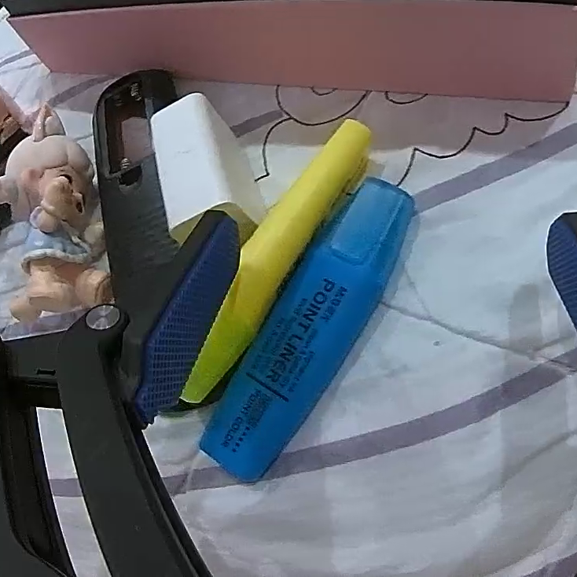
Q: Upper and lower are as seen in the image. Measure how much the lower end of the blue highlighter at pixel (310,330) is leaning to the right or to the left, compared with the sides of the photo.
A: left by 31 degrees
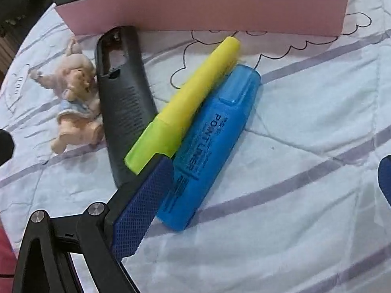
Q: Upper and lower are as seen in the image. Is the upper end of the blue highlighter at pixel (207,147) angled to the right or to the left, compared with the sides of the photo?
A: right
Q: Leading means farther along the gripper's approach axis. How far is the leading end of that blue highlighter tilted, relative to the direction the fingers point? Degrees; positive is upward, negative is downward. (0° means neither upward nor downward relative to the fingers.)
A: 46
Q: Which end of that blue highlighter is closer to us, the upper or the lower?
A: lower
